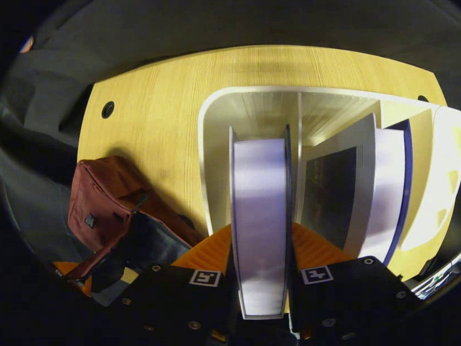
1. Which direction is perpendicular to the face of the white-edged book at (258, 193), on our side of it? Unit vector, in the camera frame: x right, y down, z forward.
x=-0.12, y=-0.05, z=-0.99
